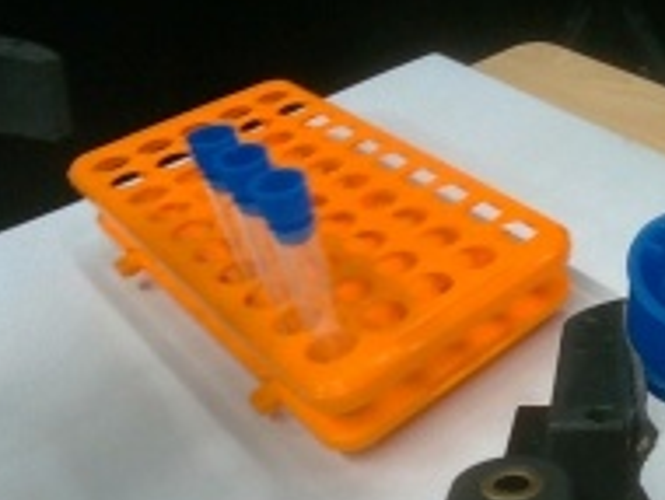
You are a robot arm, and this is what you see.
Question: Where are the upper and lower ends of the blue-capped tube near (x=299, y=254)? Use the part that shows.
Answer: (x=277, y=169) and (x=320, y=336)

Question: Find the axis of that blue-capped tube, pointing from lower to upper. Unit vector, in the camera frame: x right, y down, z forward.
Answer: x=-0.13, y=-0.71, z=-0.69

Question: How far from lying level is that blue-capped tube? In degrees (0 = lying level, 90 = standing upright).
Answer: 78°

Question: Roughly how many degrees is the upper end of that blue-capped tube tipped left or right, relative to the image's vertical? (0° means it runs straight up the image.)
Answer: 14° left

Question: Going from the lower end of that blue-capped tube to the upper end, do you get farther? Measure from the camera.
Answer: No

